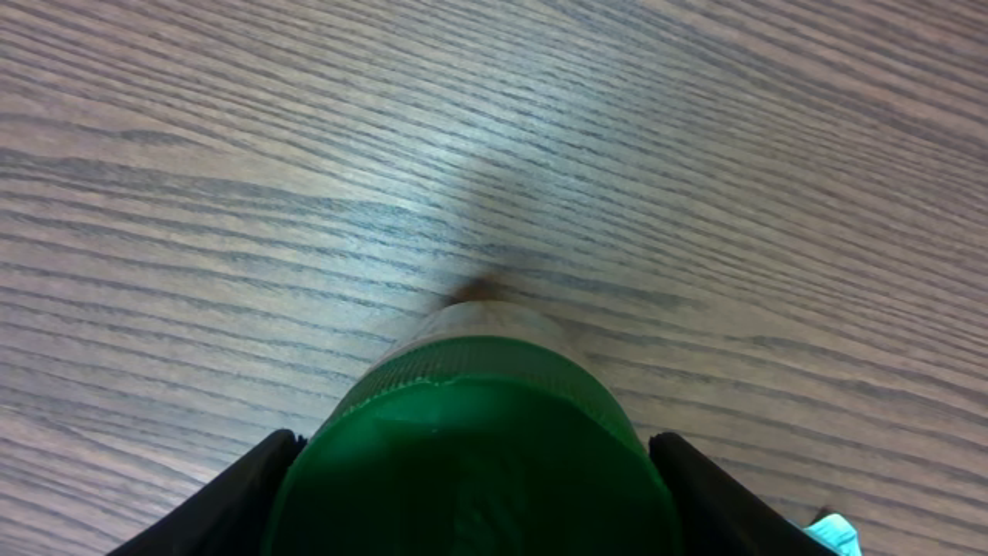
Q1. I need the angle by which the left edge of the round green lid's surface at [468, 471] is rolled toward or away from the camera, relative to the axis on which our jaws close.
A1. toward by 2 degrees

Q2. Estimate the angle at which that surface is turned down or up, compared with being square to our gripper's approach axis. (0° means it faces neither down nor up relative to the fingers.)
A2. up by 20 degrees

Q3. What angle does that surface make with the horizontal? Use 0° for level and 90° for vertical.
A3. 3 degrees

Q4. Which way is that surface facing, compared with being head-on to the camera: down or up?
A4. down

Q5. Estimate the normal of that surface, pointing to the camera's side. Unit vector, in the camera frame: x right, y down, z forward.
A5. (0.03, 0.09, -1.00)

